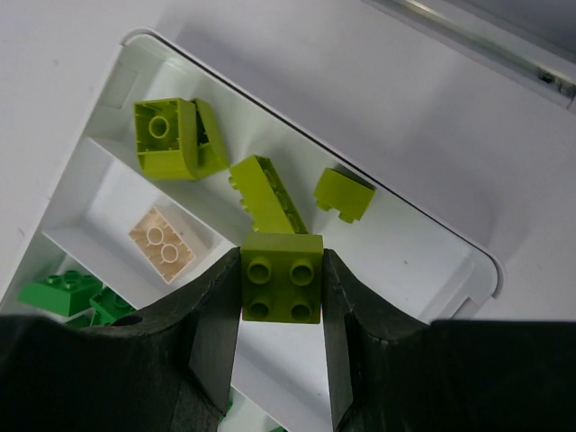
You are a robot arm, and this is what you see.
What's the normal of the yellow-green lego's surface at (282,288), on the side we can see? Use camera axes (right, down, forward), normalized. [-0.05, 0.27, -0.96]
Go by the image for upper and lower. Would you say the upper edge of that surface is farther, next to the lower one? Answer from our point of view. No.
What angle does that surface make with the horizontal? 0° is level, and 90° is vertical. 16°.
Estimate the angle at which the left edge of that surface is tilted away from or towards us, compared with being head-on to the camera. 4° away from us.
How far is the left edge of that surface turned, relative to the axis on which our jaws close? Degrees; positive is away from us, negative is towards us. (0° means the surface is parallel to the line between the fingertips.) 1
